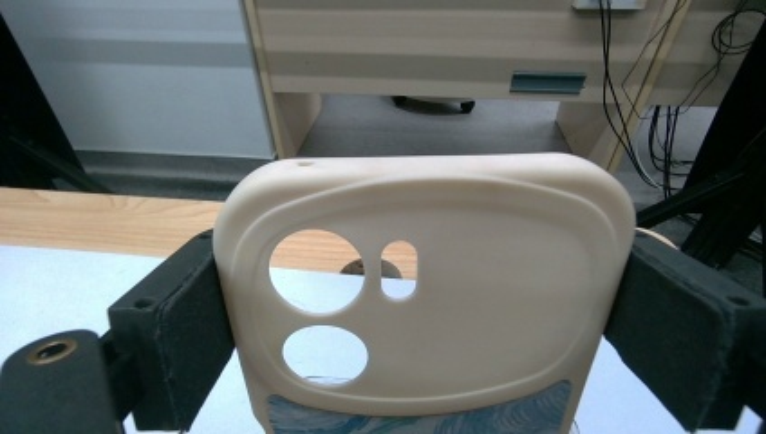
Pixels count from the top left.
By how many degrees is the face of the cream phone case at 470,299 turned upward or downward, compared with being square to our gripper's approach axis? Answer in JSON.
{"direction": "down", "degrees": 5}
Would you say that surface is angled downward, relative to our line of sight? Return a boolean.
True
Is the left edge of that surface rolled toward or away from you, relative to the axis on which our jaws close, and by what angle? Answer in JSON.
{"direction": "none", "degrees": 0}
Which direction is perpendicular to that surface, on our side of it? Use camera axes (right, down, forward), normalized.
[0.01, 0.39, -0.92]
